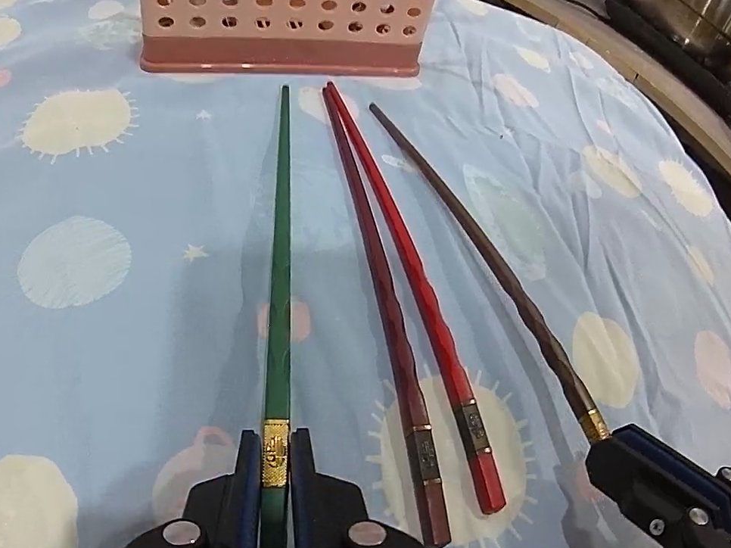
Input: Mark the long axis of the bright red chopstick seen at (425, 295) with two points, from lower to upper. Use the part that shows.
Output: (496, 513) and (330, 86)
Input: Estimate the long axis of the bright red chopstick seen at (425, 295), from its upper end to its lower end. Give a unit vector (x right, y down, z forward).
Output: [0.27, 0.80, -0.54]
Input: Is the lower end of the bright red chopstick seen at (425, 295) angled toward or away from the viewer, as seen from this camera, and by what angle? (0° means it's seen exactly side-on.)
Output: toward by 36 degrees
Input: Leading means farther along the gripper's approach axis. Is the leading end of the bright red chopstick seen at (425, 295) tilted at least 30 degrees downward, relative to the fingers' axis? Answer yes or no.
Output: no
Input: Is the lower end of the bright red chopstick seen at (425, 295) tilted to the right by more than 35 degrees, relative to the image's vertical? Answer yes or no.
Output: no
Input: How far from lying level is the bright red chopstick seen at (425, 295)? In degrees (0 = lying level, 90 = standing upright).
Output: 1 degree
